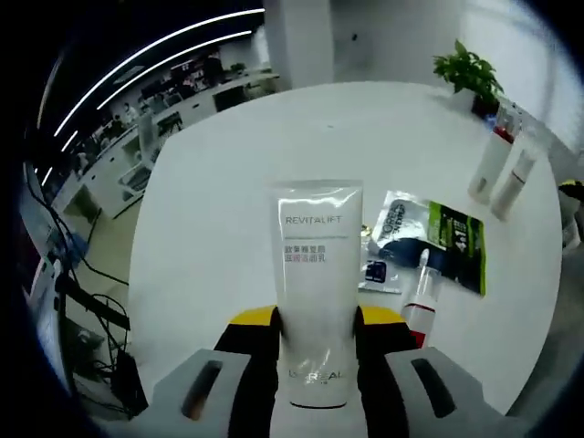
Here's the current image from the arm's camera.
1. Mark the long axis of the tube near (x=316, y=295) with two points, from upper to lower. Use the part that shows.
(x=315, y=180) and (x=316, y=407)
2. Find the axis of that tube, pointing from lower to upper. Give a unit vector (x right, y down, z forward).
(-0.01, -1.00, -0.01)
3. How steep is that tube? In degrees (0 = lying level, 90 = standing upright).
41°
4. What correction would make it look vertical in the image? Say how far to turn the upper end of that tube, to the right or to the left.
0°
